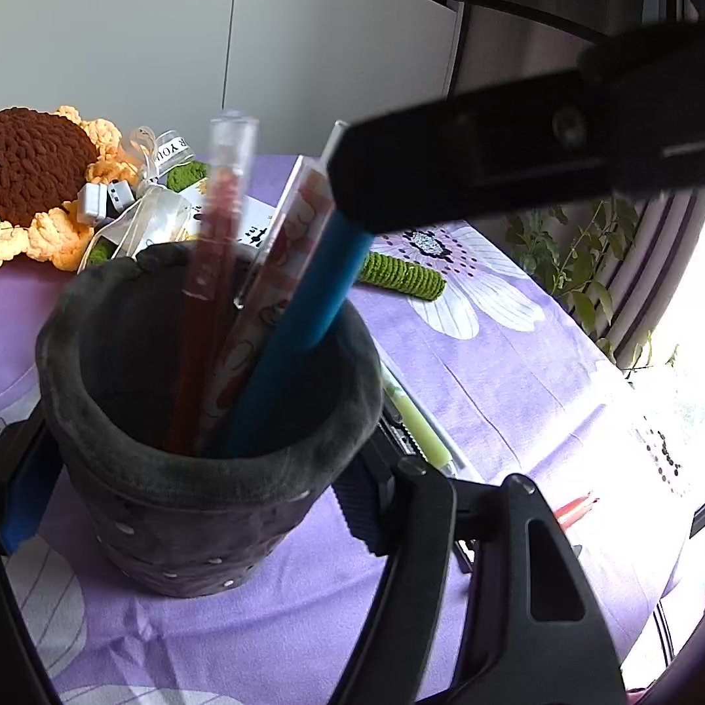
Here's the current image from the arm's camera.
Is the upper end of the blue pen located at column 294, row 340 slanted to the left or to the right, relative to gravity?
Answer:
Right
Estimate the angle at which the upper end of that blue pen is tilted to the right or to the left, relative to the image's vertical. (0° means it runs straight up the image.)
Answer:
29° right
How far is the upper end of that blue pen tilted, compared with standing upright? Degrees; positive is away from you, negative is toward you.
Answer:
16
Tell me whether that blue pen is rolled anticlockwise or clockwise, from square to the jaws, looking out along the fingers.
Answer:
Clockwise
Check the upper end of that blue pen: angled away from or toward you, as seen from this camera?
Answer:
Toward
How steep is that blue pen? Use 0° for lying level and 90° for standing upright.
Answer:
71°
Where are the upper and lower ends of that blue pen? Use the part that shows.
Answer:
column 355, row 220 and column 225, row 456
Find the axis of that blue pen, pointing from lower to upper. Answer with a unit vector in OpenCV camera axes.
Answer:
(0.49, -0.78, -0.38)
